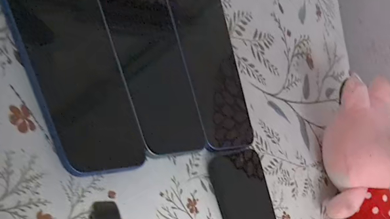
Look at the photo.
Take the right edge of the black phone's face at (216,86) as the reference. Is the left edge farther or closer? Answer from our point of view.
Closer

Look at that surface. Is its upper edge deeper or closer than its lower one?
Deeper

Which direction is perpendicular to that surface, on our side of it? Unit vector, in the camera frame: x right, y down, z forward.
[0.66, -0.35, -0.67]

